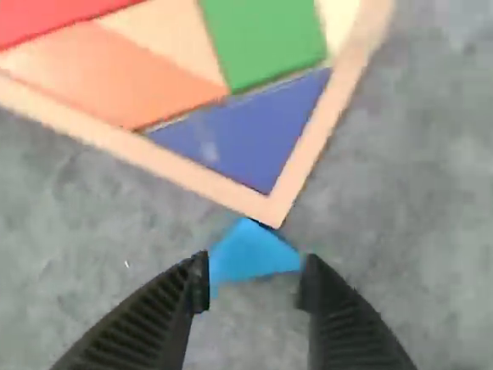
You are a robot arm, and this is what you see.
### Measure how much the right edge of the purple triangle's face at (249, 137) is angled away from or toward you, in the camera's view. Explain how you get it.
Normal (right, down, forward): [0.14, 0.19, -0.97]
Result: away from me by 9°

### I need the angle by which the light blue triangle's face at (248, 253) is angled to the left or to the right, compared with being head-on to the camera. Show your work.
Normal (right, down, forward): [0.12, 0.15, -0.98]
Result: to the right by 8°

